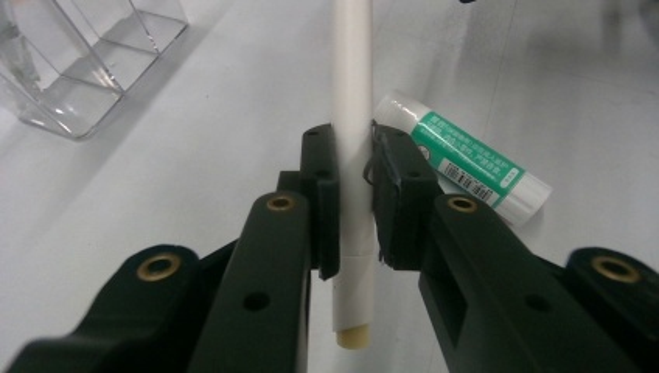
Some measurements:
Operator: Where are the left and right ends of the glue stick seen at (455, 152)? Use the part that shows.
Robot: (384, 97) and (533, 213)
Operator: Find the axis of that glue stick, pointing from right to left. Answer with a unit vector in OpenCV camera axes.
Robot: [-0.67, -0.66, 0.35]
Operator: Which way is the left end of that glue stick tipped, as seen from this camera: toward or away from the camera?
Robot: away
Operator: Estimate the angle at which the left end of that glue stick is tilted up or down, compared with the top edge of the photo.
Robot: 38 deg up
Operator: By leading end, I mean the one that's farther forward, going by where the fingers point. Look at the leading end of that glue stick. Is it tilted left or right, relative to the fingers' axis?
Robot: left
